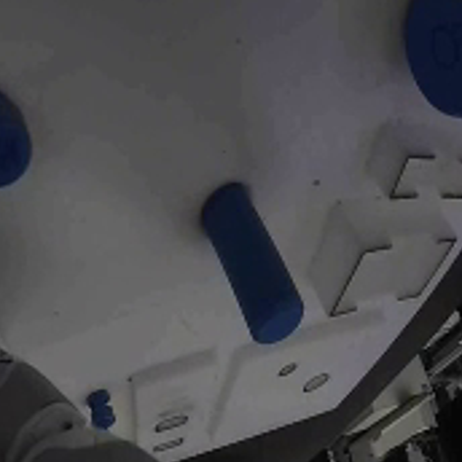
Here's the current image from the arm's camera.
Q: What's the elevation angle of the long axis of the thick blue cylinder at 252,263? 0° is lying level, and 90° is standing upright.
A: 87°
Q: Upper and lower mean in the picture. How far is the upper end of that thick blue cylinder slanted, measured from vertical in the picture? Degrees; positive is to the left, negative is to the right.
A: 26
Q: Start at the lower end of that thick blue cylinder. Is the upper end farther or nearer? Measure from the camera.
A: farther
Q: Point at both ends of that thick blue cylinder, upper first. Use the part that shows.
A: 215,192 and 285,337
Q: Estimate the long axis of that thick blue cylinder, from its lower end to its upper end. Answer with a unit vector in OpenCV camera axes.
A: x=-0.45, y=-0.72, z=0.54
